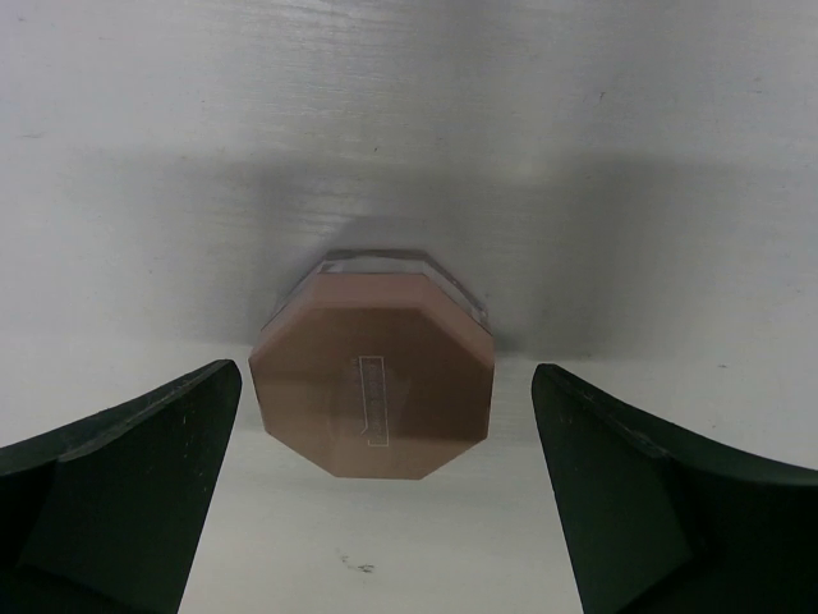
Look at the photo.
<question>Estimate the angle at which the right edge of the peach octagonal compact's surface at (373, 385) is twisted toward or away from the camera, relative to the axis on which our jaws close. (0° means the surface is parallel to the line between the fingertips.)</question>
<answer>3° toward</answer>
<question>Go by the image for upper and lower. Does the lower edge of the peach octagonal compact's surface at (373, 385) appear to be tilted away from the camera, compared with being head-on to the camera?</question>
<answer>yep</answer>
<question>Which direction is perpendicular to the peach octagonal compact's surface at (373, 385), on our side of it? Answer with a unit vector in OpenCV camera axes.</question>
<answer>[-0.05, 0.52, -0.85]</answer>
